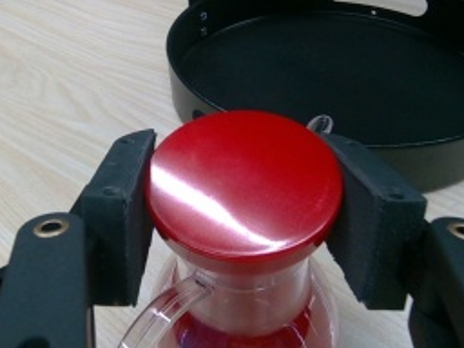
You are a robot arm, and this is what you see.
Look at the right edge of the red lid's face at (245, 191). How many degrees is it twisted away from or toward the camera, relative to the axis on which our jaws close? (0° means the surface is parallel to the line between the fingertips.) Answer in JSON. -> {"direction": "toward", "degrees": 3}
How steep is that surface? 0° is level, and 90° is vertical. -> 3°
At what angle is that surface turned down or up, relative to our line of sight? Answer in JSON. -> {"direction": "up", "degrees": 39}
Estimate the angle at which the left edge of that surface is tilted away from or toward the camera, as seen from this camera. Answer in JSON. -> {"direction": "toward", "degrees": 3}
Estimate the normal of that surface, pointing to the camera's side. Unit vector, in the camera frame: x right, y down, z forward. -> (0.02, -0.66, -0.75)
